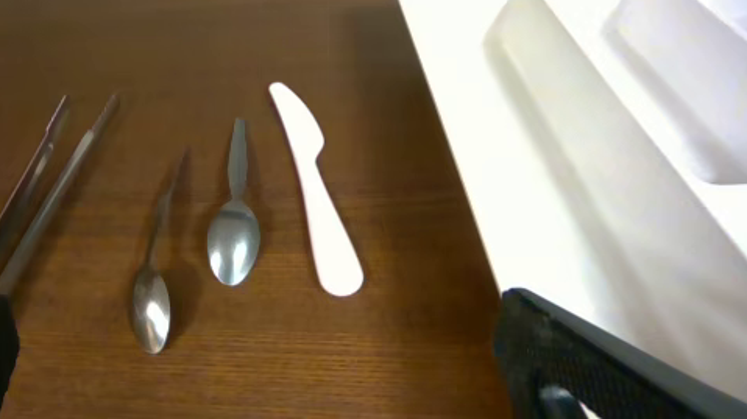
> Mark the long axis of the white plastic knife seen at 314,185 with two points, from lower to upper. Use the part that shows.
342,296 and 286,79
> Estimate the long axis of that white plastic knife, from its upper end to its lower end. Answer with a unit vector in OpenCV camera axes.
[0.26, 0.77, -0.59]
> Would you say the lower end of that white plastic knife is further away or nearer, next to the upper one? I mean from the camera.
Nearer.
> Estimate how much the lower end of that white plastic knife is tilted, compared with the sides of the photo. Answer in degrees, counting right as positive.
14
